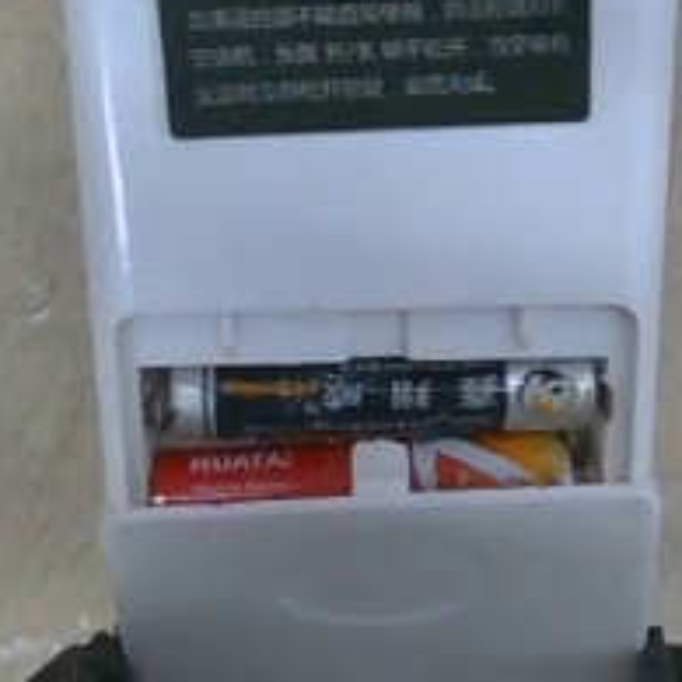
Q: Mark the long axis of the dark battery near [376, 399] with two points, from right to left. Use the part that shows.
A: [606, 397] and [145, 402]
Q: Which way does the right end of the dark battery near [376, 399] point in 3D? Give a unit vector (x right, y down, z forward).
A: (1.00, -0.01, -0.02)
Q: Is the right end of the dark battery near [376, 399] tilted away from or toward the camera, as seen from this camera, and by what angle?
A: 0 degrees
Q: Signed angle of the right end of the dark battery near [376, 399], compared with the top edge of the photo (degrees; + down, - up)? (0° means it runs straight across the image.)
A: -1
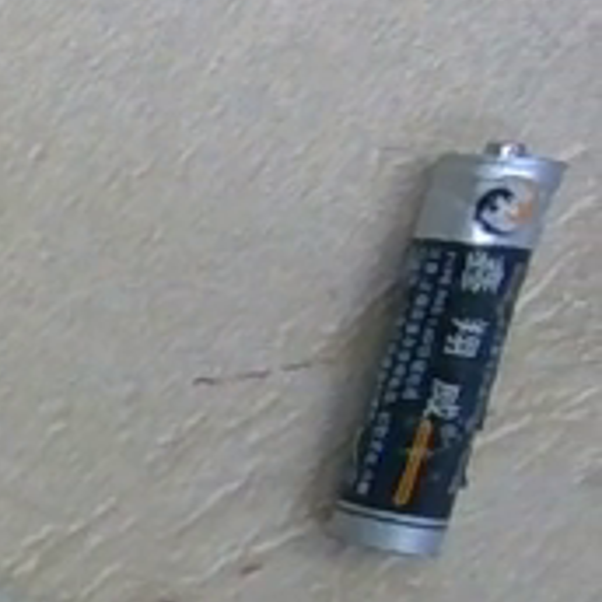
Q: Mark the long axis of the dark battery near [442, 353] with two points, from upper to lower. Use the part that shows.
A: [512, 144] and [378, 549]
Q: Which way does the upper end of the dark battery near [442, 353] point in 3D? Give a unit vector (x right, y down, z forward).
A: (0.20, -0.98, -0.03)
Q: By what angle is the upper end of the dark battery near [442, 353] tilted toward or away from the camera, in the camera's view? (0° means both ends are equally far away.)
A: Toward by 3 degrees
